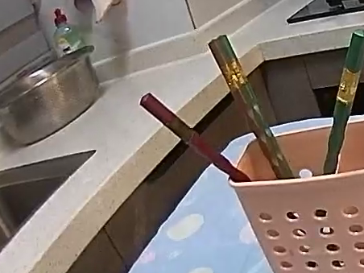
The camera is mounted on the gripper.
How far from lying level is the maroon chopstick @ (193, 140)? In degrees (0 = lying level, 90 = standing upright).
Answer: 65°.
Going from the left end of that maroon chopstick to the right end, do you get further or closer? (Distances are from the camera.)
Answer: Further.
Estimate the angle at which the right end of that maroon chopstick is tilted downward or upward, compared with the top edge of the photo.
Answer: 40° downward.
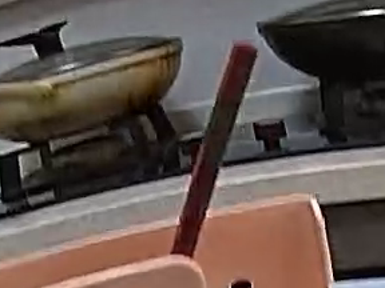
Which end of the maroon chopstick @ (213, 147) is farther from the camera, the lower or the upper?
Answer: The lower end.
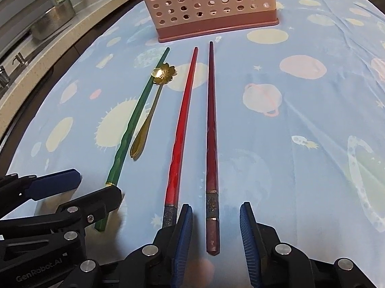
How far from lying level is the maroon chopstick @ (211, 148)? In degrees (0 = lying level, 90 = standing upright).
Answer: 0°.
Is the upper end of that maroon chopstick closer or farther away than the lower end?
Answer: Farther away.
